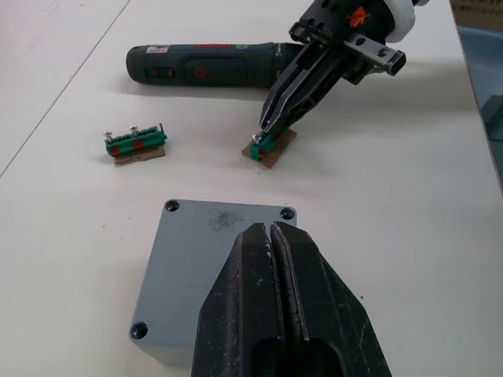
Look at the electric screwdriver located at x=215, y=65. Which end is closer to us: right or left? right
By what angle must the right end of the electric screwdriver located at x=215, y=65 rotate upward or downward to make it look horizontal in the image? turn it down by 1°
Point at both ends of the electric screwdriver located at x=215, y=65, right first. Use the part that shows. x=302, y=63 and x=126, y=67
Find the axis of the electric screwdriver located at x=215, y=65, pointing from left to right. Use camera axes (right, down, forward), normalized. (0.99, 0.05, -0.14)
